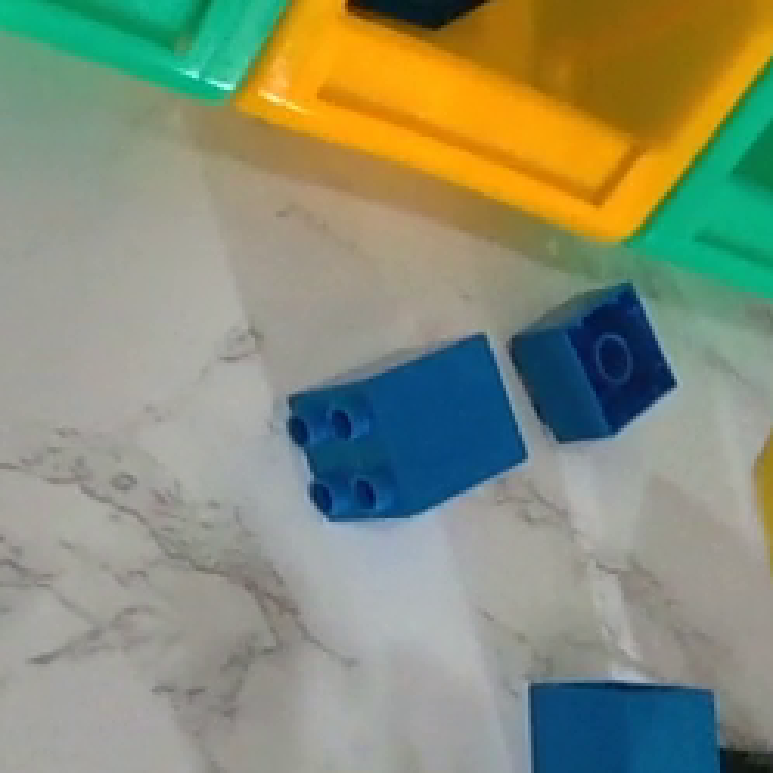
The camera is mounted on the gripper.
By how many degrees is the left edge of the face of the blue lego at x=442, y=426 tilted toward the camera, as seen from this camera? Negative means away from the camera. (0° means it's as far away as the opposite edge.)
40
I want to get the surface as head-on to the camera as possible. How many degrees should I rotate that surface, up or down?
turn it 8° down
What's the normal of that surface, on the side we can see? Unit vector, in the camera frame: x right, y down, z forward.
x=0.61, y=-0.13, z=-0.78
